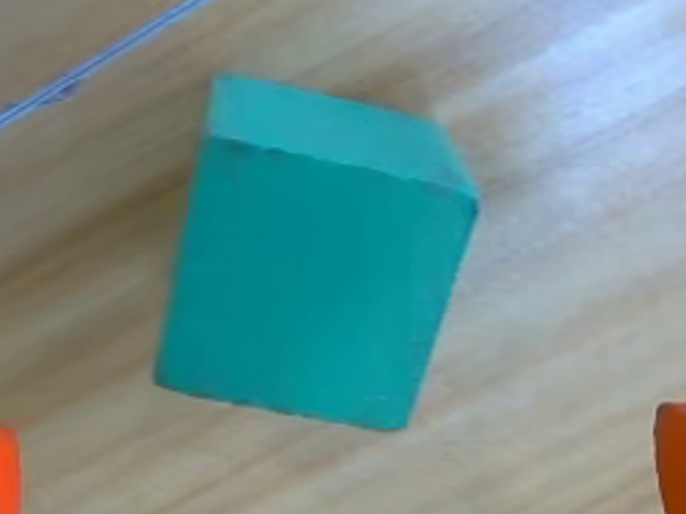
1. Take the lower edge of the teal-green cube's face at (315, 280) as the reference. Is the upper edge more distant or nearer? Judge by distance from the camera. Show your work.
Normal (right, down, forward): [0.09, 0.36, -0.93]
Result: nearer
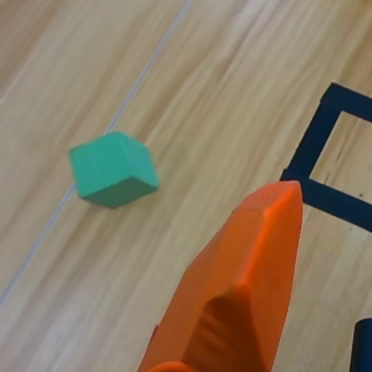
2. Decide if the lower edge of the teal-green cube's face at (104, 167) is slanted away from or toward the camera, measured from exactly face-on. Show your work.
Normal (right, down, forward): [-0.40, -0.24, -0.89]
Result: toward the camera
